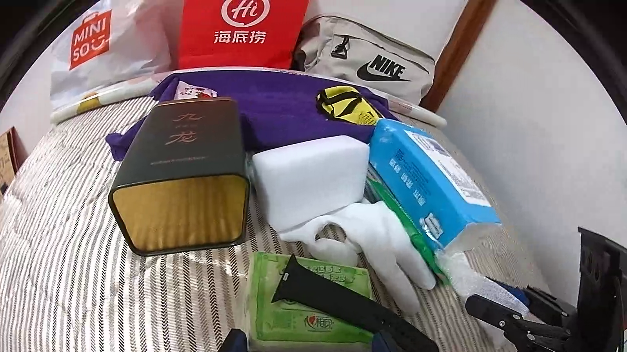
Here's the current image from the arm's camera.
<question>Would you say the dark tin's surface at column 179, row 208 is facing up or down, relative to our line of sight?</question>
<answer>down</answer>
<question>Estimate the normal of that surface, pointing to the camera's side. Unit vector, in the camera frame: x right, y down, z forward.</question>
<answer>x=0.28, y=0.63, z=-0.73</answer>
